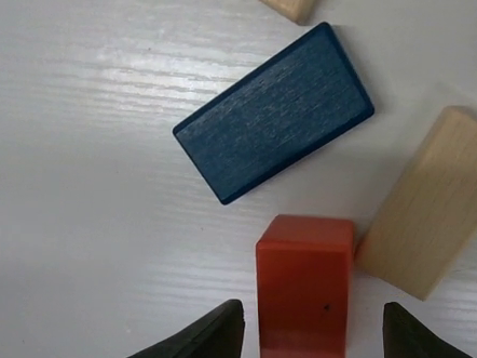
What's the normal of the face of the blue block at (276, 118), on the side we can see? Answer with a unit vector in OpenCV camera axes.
x=-0.28, y=0.21, z=-0.94
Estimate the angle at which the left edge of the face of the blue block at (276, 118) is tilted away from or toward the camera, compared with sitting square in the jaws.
Away by 5°
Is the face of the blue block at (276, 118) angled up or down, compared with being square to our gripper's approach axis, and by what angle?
Up by 28°
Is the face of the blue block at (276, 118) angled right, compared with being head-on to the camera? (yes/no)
No
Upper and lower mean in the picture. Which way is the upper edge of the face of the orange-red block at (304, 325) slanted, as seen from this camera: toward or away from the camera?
Toward
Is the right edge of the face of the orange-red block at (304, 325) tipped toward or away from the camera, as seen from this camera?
Toward
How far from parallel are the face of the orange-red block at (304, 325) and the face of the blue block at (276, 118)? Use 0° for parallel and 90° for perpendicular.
1°
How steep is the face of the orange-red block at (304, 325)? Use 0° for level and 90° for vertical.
0°
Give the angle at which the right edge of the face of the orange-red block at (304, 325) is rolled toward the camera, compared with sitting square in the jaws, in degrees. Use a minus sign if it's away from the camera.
5
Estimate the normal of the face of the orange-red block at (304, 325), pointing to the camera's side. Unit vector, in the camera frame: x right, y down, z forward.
x=-0.29, y=0.22, z=-0.93
